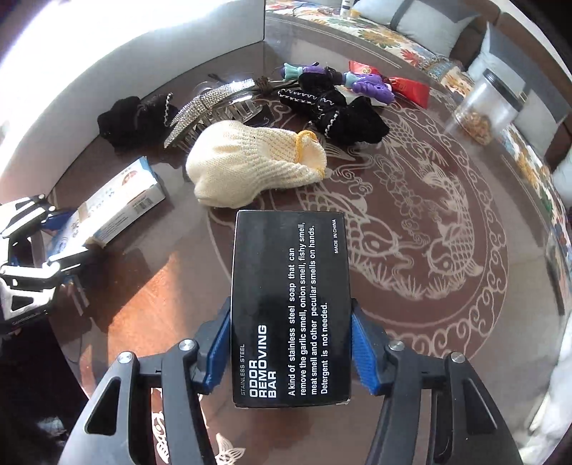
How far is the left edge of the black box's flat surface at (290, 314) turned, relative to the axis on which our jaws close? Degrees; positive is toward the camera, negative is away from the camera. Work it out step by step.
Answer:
Normal (right, down, forward): x=0.03, y=-0.36, z=-0.93
Line between the fingertips: x=1.00, y=0.00, z=-0.02
Result: 2
